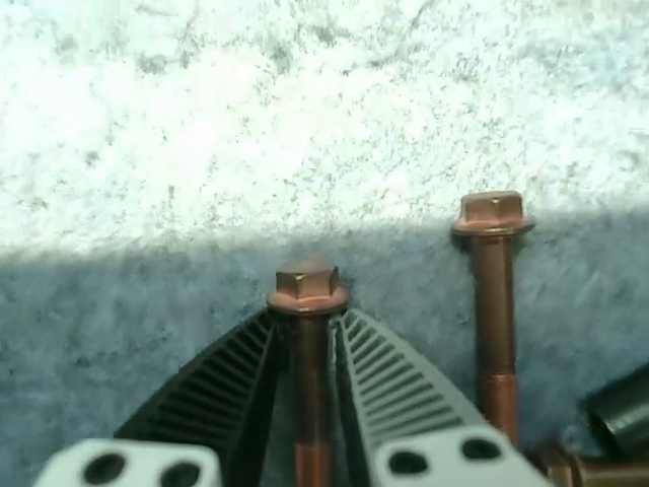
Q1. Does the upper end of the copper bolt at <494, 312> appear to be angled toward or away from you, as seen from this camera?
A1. Toward

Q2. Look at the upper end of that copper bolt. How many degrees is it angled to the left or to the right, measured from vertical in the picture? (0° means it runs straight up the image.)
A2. Left by 1 degree

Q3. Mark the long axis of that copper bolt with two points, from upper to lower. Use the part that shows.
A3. <492, 192> and <497, 442>

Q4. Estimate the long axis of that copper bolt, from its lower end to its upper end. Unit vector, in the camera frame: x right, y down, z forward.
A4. (-0.09, -0.97, -0.20)

